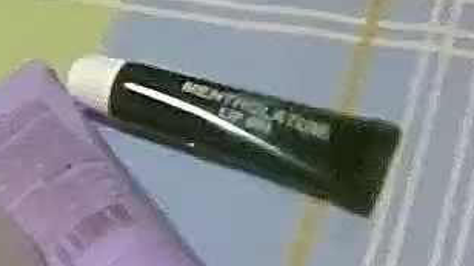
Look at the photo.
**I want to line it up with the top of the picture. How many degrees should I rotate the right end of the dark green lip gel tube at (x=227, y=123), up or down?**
Turn it 18 degrees up.

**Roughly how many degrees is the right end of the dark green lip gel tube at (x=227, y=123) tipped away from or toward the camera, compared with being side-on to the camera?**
16 degrees toward the camera.

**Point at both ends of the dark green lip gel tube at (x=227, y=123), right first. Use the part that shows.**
(x=388, y=175) and (x=67, y=72)

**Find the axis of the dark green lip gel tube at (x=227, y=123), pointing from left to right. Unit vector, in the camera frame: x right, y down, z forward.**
(0.92, 0.30, -0.27)

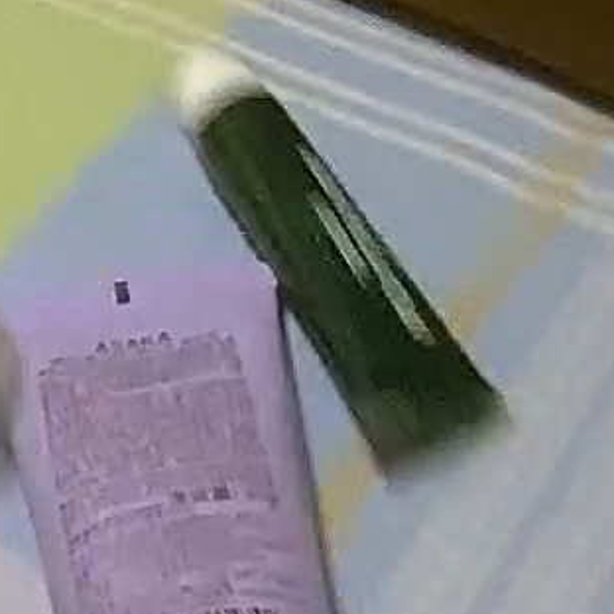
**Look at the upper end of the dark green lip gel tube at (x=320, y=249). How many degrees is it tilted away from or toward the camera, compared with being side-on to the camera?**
29 degrees away from the camera.

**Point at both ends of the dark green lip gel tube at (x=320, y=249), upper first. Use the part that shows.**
(x=188, y=56) and (x=450, y=445)

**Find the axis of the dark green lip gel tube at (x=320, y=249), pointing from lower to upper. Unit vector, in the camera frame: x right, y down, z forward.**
(-0.48, -0.75, 0.45)

